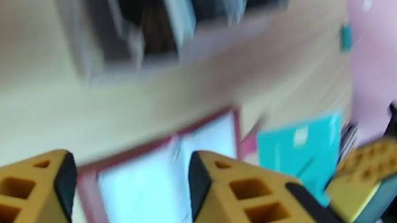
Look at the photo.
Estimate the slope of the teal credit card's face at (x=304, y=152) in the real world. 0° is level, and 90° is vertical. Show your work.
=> Normal (right, down, forward): (-0.14, 0.45, -0.88)
Up: (0.70, 0.15, -0.70)
Result: 54°
